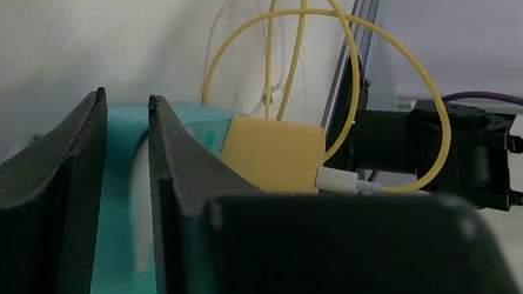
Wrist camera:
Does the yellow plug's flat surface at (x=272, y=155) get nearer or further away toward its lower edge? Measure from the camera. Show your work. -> Normal (right, down, forward): (-0.11, -0.38, -0.92)
Result: nearer
